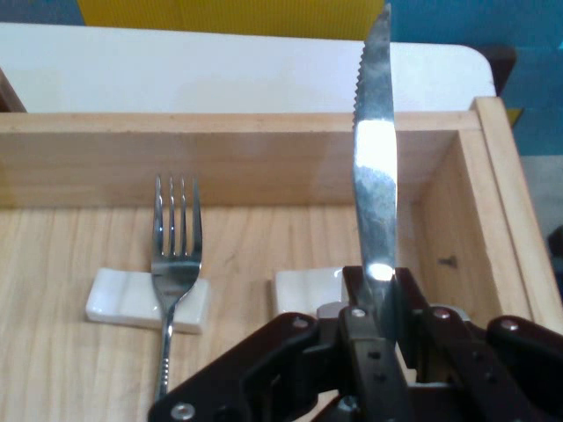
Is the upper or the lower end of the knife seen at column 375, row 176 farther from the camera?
upper
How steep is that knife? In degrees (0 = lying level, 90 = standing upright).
23°
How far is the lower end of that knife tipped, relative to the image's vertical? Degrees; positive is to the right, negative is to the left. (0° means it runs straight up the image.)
1
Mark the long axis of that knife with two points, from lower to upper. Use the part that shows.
column 378, row 339 and column 373, row 5
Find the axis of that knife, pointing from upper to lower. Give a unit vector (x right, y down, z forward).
(-0.02, 0.98, -0.21)
